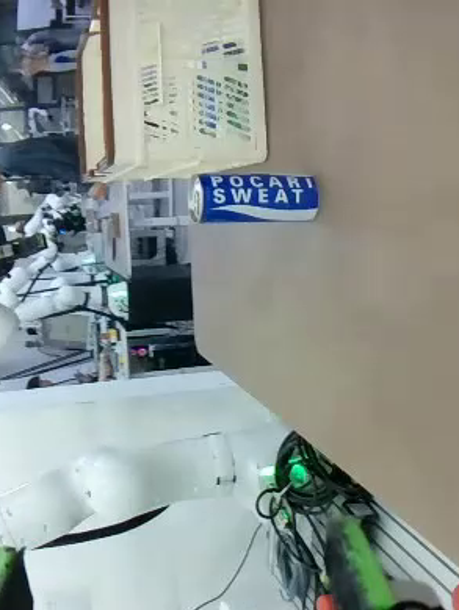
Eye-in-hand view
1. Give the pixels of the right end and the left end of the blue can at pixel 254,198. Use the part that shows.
319,198 and 189,200
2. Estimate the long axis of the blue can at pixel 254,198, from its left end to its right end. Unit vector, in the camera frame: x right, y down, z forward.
(0.94, -0.08, 0.33)
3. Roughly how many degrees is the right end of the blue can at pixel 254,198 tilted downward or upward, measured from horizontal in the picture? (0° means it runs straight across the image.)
upward by 1 deg
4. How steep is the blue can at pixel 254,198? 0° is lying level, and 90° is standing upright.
89 deg
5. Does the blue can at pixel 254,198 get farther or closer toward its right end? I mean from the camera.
farther
